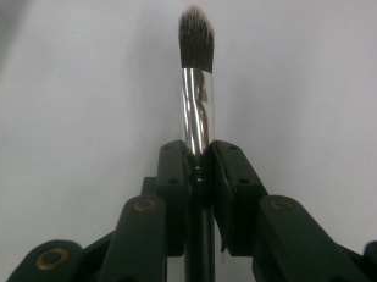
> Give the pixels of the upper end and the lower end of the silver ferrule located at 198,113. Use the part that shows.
198,68 and 198,156
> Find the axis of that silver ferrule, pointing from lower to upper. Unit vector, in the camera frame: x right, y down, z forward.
(-0.01, -0.97, -0.24)
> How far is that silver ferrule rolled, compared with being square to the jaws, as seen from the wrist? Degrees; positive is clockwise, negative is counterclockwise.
-2
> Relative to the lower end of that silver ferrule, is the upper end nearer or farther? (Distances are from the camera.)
nearer
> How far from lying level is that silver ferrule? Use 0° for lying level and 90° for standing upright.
18 degrees
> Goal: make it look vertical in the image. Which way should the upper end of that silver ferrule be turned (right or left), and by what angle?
0 degrees
